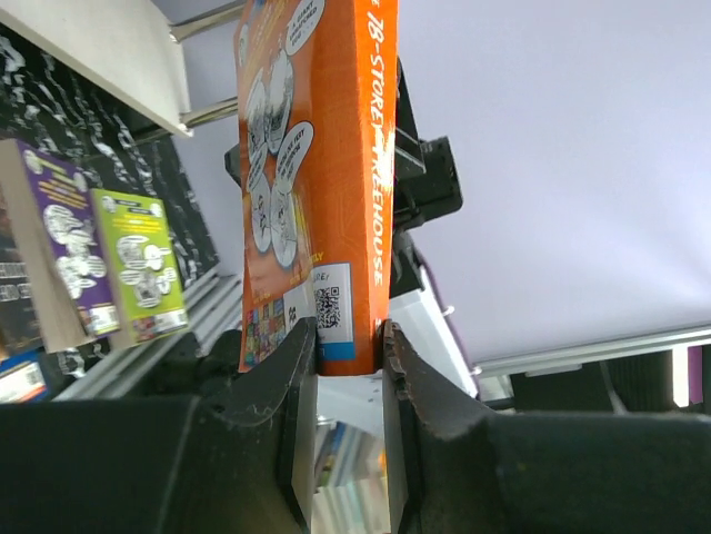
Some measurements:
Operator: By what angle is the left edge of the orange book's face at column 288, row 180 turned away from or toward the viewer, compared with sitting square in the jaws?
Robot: 55° away.
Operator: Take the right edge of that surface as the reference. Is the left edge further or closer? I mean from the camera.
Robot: Further.
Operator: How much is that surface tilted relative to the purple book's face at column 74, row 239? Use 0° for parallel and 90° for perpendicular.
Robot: 28°.
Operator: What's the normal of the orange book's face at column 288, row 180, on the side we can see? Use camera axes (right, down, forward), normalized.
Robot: (-0.82, 0.01, -0.57)
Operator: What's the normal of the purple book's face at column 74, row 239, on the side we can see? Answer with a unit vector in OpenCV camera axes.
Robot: (0.96, -0.24, 0.17)
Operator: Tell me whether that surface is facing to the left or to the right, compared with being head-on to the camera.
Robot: Right.
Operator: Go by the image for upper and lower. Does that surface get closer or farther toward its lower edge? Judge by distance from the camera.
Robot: Closer.
